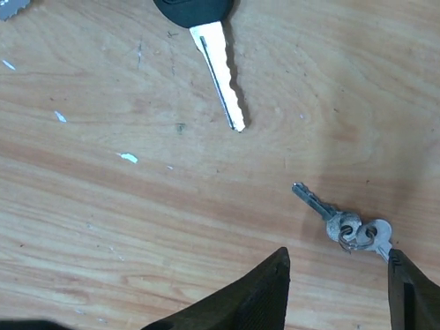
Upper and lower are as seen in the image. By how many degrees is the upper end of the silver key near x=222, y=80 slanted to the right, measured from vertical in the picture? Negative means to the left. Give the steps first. Ends: upper x=204, y=23; lower x=239, y=132
Result: -18
